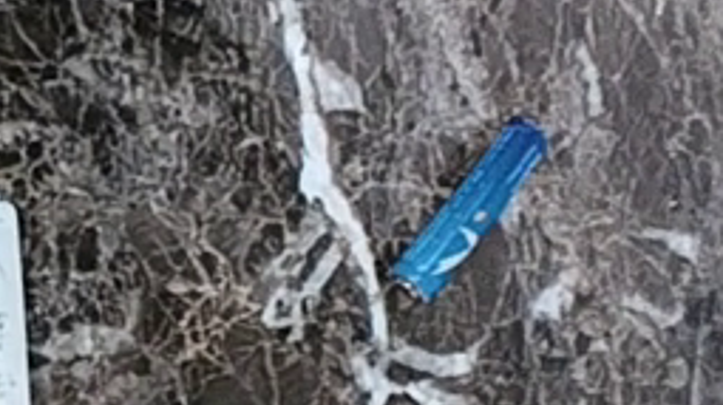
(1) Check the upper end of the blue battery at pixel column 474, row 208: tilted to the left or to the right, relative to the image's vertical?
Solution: right
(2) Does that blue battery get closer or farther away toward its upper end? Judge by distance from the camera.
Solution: farther away
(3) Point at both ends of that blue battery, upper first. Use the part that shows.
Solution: column 537, row 125 and column 408, row 288
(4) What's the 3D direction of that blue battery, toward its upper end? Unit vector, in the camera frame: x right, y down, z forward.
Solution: x=0.65, y=-0.71, z=0.26
